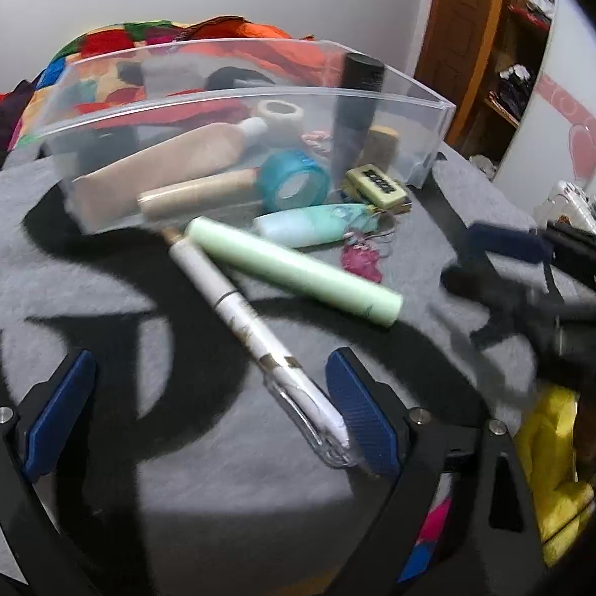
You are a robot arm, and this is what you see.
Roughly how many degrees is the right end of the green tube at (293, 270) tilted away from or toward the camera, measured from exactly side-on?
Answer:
4° toward
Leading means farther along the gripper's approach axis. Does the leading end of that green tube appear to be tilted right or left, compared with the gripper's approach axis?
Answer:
left
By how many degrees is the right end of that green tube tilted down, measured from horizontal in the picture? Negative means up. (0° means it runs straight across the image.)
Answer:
22
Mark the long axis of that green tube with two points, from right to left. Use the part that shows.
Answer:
(398, 315) and (186, 227)
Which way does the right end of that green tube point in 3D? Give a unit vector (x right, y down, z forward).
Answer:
x=0.92, y=0.39, z=-0.02
